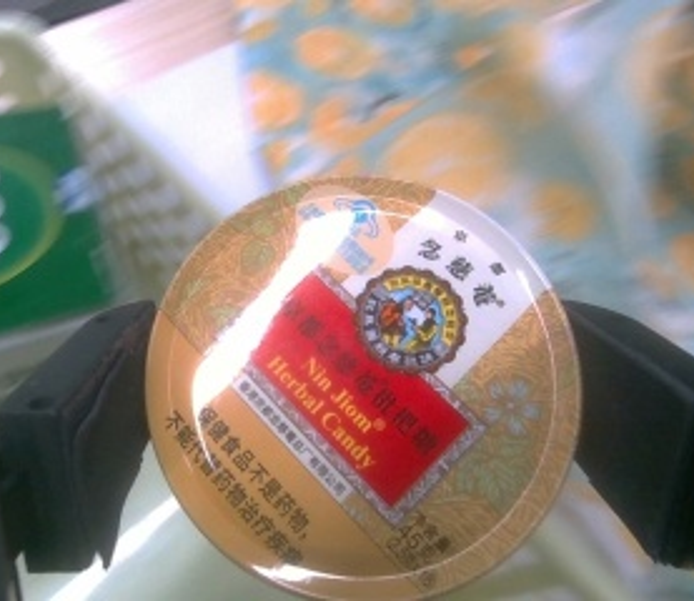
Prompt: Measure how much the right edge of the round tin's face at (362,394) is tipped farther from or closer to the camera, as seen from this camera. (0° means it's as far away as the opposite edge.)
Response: Farther from the camera by 5 degrees.

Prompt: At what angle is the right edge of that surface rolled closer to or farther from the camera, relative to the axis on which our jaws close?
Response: Closer to the camera by 1 degree.

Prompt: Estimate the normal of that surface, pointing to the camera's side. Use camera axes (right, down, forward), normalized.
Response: [0.06, -0.24, -0.97]

